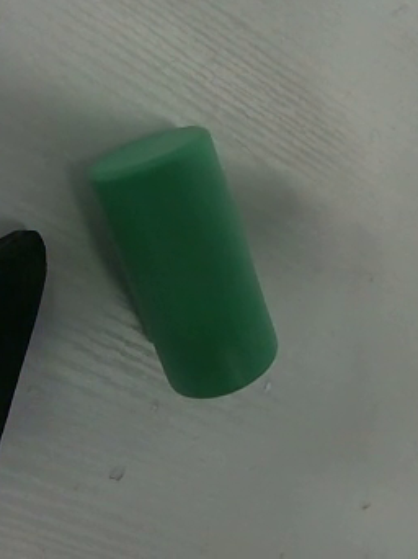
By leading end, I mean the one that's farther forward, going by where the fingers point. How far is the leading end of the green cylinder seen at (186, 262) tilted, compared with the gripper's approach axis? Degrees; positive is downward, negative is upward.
-59
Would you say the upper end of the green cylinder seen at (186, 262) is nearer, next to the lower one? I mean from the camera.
yes
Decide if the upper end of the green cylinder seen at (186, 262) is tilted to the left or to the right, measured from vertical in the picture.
left
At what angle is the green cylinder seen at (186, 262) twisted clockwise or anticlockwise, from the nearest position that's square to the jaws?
anticlockwise by 17°
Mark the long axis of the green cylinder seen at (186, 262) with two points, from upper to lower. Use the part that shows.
(146, 135) and (228, 394)
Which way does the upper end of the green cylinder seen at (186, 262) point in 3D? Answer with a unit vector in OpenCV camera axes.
x=-0.27, y=-0.87, z=-0.41
